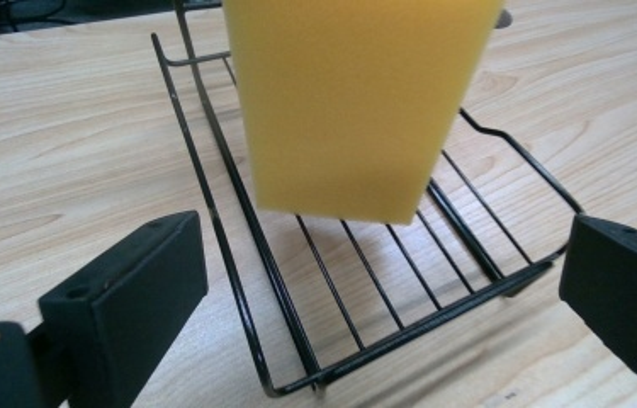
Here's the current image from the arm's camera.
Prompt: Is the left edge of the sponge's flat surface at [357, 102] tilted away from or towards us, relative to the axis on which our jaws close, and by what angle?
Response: Away from us by 1°

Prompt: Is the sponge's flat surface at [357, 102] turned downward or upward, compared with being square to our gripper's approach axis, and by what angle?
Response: Downward by 34°

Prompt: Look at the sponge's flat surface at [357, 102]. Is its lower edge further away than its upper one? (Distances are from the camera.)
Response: Yes

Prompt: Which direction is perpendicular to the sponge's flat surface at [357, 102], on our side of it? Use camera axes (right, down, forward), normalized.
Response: x=-0.07, y=0.79, z=-0.61

